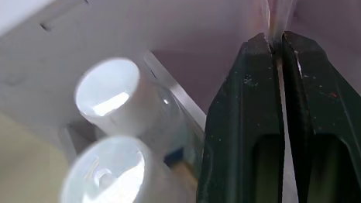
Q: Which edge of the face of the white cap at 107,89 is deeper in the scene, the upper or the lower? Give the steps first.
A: Normal (right, down, forward): (-0.43, -0.28, -0.86)
Result: Upper.
